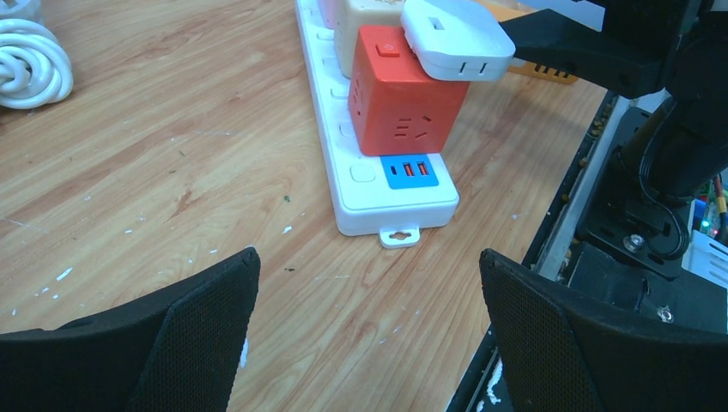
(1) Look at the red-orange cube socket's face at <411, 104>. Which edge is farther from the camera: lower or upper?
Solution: the lower edge
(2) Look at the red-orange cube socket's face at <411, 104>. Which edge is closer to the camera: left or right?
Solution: the left edge
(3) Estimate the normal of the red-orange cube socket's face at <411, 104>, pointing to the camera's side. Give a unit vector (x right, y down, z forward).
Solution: [0.18, 0.80, -0.57]
